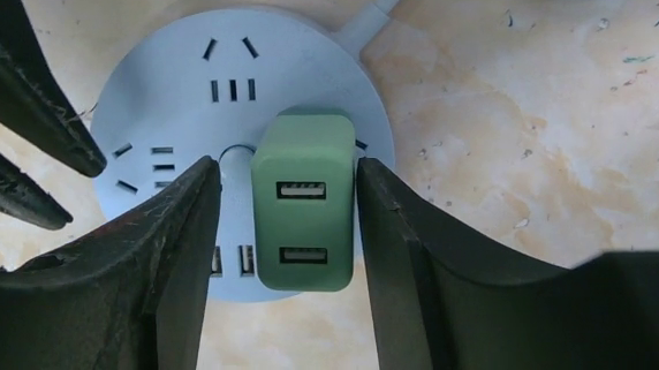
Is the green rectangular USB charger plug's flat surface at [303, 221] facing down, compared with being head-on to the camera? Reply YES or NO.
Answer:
YES
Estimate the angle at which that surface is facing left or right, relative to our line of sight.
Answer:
3° left.
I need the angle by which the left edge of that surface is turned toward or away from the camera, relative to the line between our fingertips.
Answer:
3° away.
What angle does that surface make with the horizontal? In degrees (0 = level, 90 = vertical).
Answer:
1°.
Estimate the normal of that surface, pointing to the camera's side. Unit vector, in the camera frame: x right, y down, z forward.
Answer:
x=0.00, y=0.36, z=-0.93
